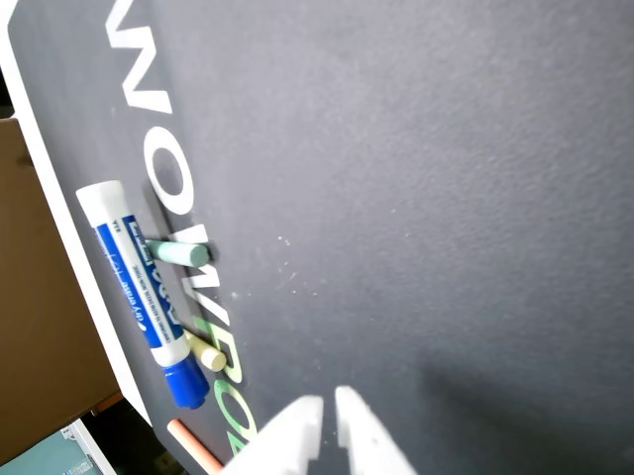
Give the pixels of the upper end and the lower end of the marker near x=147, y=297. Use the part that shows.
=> x=95, y=184 and x=197, y=407
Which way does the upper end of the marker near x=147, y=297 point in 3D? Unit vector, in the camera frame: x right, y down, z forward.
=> [-0.31, -0.93, -0.19]
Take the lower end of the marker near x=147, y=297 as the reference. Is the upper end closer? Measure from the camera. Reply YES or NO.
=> YES
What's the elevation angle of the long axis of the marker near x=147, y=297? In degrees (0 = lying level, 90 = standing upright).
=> 2 degrees
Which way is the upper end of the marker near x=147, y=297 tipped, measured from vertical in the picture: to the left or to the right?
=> left
